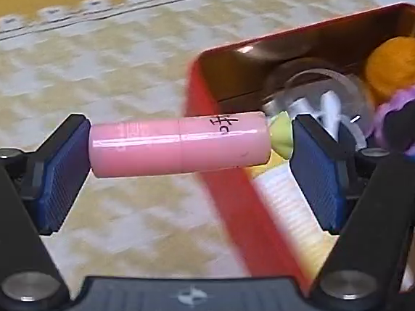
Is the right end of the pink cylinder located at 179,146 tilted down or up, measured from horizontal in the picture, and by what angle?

6 degrees up.

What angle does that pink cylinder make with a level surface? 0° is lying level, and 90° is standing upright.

5 degrees.

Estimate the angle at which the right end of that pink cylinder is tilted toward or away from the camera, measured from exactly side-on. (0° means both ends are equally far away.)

4 degrees away from the camera.

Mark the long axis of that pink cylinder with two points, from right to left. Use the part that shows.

269,136 and 89,154

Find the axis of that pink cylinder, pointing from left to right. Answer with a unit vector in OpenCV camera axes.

x=0.99, y=-0.11, z=0.12

